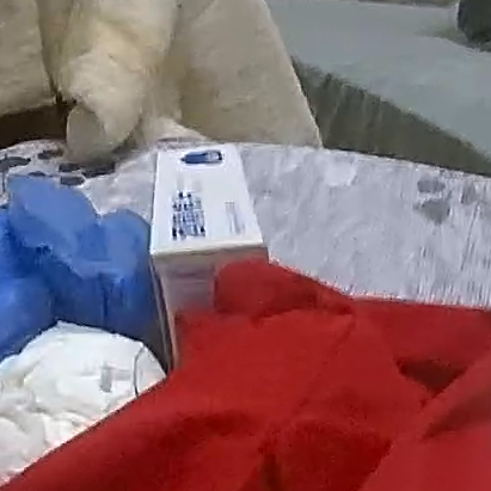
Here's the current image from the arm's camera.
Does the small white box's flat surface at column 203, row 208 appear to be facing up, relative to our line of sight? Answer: Yes
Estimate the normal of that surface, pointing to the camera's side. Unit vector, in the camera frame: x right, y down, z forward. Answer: x=-0.04, y=-0.91, z=-0.40
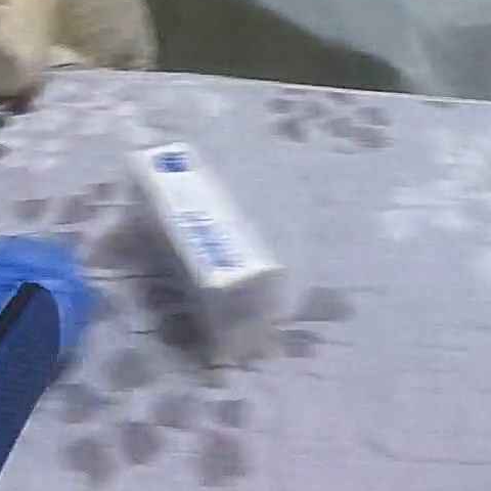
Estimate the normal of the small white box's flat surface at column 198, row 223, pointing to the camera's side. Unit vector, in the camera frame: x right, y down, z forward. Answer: x=0.02, y=-0.72, z=-0.70
